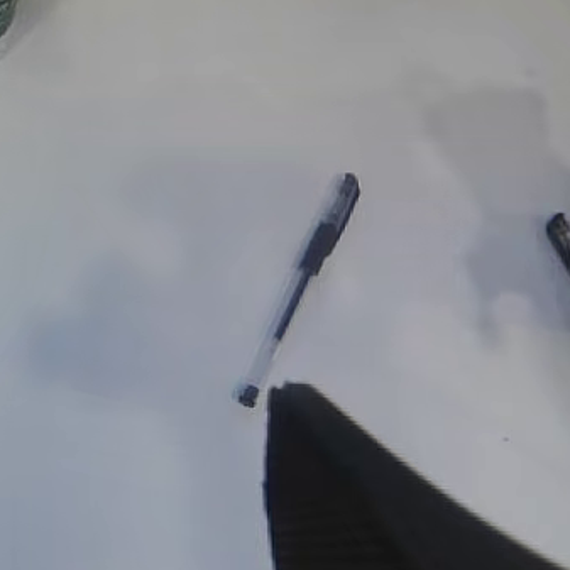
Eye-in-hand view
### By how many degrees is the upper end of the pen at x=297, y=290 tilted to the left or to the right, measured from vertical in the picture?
27 degrees to the right

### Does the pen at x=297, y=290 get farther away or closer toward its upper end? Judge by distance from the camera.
farther away

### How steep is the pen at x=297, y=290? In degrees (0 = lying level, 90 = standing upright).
5 degrees

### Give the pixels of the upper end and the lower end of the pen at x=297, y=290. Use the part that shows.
x=355, y=175 and x=240, y=403

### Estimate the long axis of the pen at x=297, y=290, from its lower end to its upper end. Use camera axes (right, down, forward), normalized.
x=0.41, y=-0.82, z=0.41

